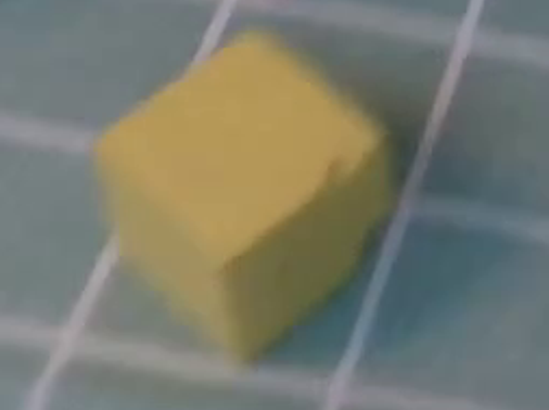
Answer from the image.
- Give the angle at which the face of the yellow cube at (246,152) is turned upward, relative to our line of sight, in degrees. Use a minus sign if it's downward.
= 33
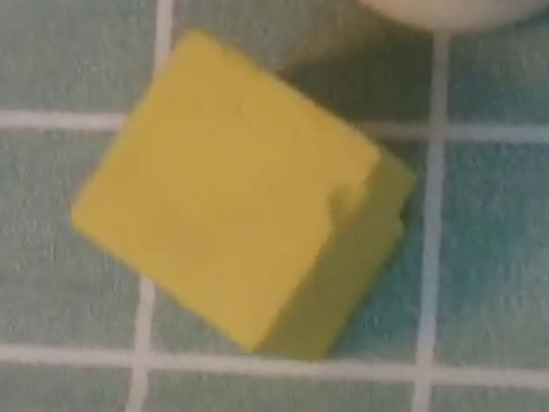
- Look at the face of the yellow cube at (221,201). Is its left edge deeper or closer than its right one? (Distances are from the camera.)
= Deeper
